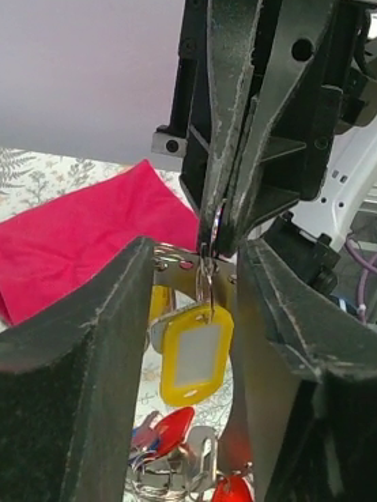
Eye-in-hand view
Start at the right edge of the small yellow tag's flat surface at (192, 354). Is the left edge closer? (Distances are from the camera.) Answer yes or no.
yes
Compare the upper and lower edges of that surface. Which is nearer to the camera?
the upper edge
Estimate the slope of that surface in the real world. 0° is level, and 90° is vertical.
82°
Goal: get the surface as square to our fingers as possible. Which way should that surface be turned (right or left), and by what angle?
turn it left by 8°
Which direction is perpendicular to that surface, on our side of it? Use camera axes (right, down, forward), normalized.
x=0.11, y=0.63, z=-0.77
